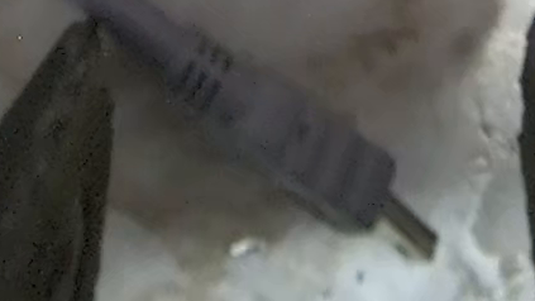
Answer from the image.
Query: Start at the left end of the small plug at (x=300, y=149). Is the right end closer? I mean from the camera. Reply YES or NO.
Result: NO
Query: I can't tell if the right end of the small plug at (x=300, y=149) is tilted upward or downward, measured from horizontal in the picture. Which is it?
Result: down
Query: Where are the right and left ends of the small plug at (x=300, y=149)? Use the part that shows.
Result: (x=436, y=245) and (x=175, y=60)
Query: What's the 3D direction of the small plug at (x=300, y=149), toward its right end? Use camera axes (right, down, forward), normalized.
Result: (0.79, 0.45, 0.42)
